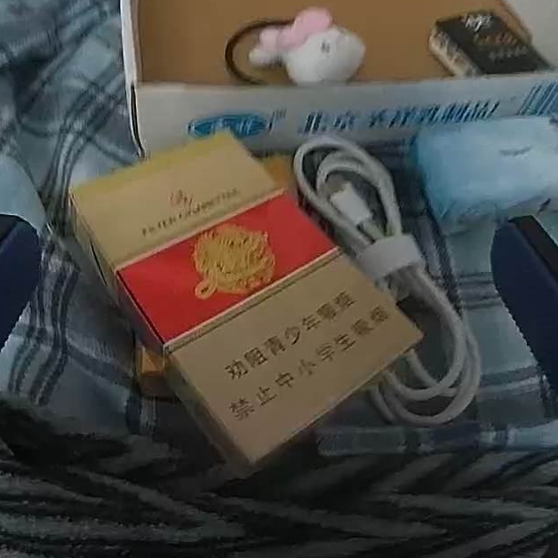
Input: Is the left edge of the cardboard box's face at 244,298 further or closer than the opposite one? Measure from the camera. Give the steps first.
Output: Normal (right, down, forward): (0.18, -0.49, -0.85)
Result: closer
